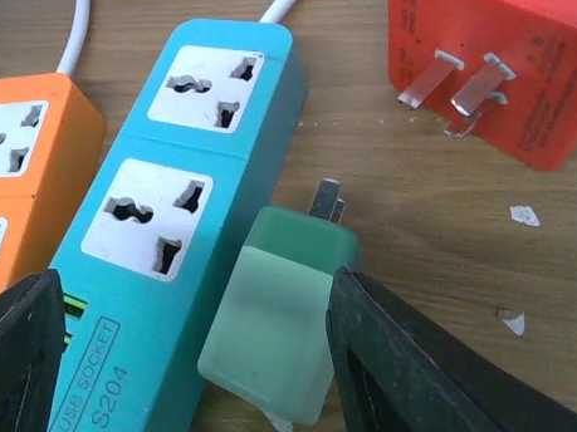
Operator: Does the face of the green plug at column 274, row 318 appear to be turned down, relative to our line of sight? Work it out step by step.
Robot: Normal (right, down, forward): [-0.17, -0.36, -0.92]
Result: no
